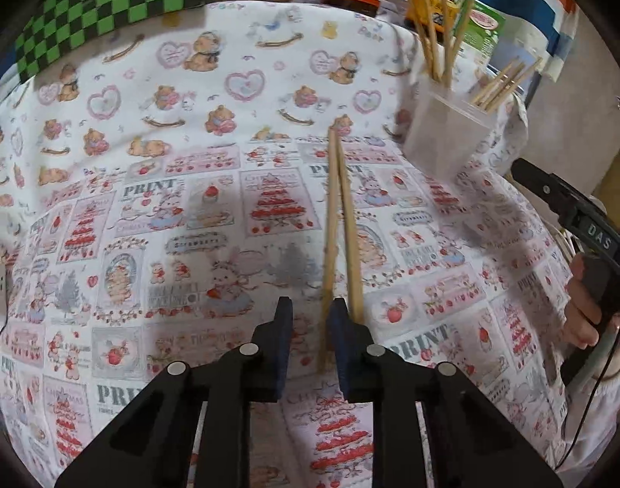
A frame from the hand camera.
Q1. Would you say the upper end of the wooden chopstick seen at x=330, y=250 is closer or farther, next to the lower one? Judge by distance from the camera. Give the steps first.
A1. Ends: upper x=334, y=127; lower x=320, y=373
Axis, lower to upper (right, down, forward): (0.09, -0.81, 0.57)
Result: farther

